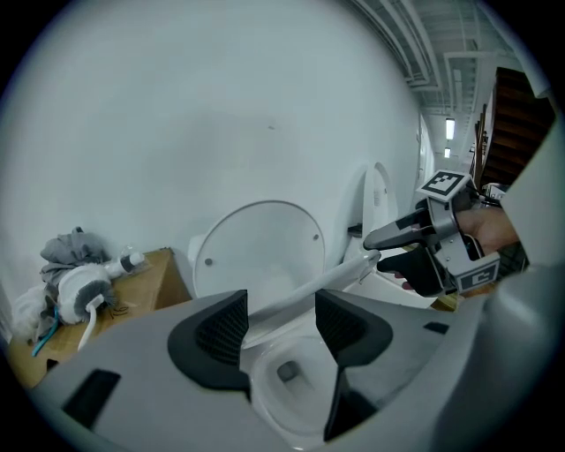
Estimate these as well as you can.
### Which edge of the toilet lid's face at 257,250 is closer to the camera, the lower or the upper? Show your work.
Normal (right, down, forward): [0.49, 0.22, -0.85]
Result: upper

